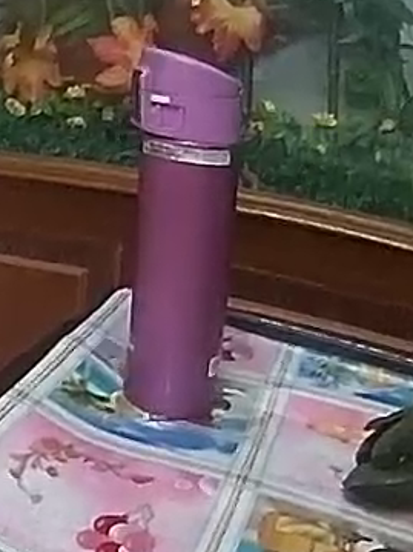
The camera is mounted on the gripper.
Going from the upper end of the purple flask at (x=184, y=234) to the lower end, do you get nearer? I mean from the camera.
no
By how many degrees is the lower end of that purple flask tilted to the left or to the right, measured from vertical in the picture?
4° to the left
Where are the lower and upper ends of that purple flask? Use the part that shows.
(x=164, y=417) and (x=190, y=51)
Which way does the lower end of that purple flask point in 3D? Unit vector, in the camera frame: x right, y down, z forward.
(-0.13, 0.96, 0.27)
